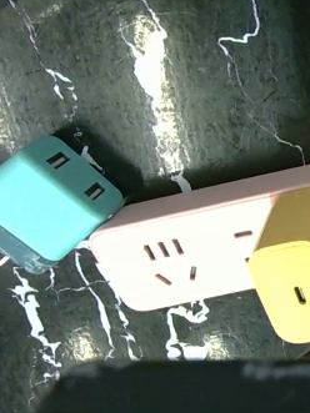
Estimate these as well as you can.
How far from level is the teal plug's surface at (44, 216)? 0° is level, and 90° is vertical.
3°.
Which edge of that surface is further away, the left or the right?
Left.
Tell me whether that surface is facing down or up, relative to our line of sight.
Down.
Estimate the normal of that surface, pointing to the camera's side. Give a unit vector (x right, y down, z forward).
x=-0.32, y=0.43, z=-0.84
